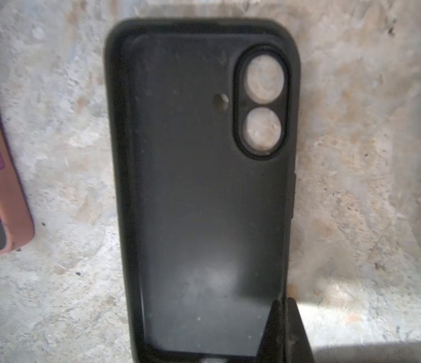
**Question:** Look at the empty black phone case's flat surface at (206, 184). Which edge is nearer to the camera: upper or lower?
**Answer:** the upper edge

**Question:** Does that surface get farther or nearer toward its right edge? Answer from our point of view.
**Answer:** nearer

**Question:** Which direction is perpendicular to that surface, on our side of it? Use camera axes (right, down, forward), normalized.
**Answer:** x=-0.42, y=0.17, z=-0.89

